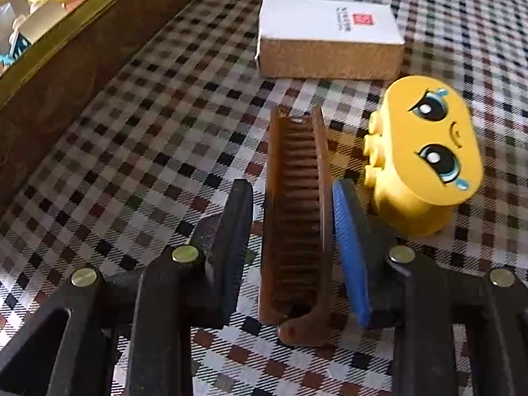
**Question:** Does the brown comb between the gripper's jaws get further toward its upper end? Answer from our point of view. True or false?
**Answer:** true

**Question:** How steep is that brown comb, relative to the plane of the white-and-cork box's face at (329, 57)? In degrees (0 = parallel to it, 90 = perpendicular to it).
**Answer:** 77°

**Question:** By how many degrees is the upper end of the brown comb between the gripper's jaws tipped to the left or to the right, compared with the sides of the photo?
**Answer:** 0°

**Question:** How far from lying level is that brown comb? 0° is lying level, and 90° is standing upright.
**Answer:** 5°

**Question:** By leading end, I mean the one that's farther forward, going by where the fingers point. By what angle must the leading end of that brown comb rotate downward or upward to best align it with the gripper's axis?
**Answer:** turn it downward by 39°

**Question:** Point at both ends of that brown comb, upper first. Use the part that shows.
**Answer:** (297, 106) and (296, 346)

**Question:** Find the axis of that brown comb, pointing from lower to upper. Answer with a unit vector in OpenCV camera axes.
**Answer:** [0.05, -0.94, 0.34]

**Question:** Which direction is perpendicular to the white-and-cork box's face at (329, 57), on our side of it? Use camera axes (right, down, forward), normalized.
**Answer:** [-0.06, 0.84, -0.53]

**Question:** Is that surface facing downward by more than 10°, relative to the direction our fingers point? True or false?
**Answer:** true

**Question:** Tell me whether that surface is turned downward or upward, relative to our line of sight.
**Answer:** downward

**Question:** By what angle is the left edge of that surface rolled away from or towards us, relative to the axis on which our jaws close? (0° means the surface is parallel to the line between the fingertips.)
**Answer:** away from us by 1°

